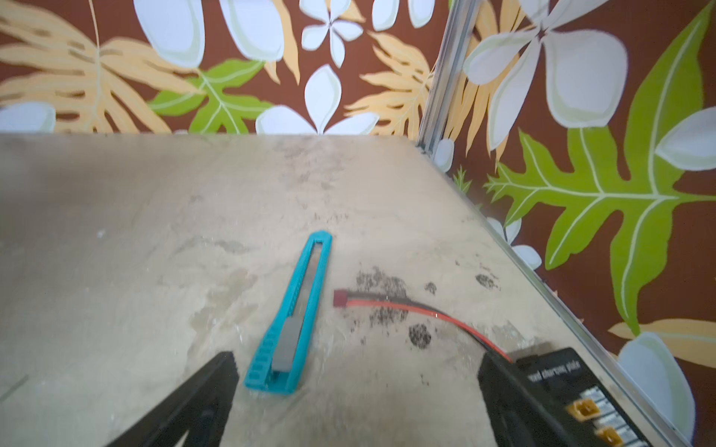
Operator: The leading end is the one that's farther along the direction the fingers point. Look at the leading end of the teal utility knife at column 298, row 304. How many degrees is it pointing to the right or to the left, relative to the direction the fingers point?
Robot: 6° right
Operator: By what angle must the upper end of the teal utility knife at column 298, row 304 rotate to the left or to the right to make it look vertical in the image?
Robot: Turn it 19° left
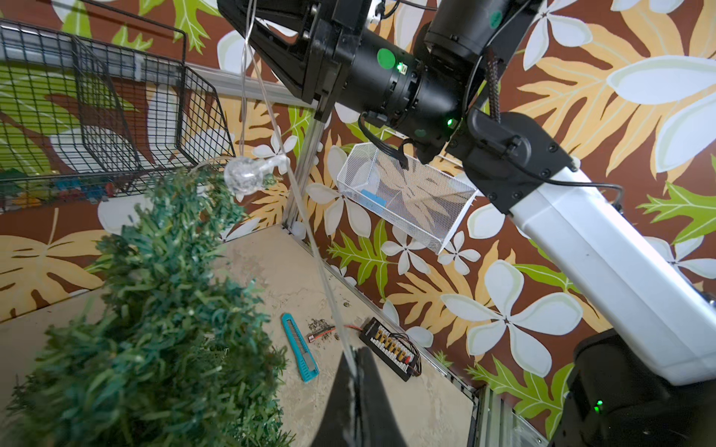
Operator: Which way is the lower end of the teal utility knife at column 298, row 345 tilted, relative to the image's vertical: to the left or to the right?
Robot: Right
